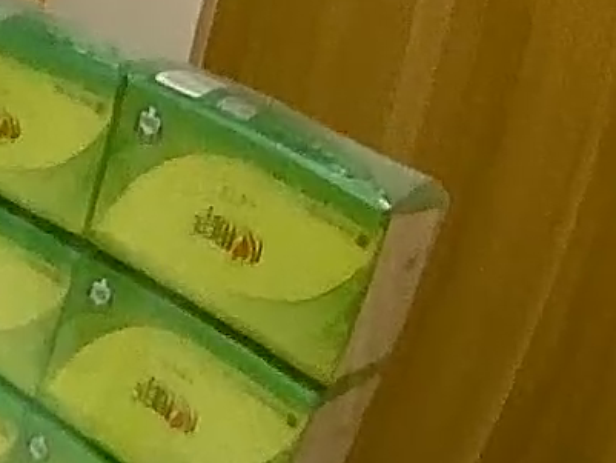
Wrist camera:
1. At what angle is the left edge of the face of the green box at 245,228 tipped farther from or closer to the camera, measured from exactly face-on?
farther by 23°
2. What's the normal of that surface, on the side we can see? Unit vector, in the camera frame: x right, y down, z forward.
[-0.34, 0.04, -0.94]
